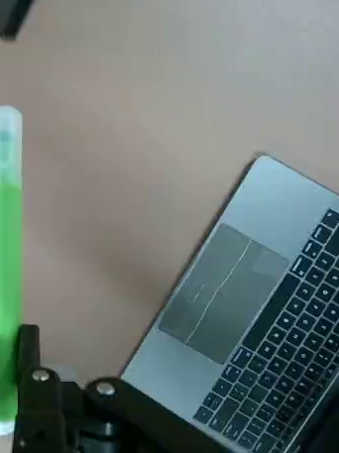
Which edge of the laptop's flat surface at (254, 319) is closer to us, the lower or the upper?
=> upper
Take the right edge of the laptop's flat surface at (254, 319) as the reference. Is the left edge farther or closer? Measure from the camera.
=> closer
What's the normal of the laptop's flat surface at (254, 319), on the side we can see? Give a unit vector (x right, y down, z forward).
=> [0.28, 0.09, -0.96]
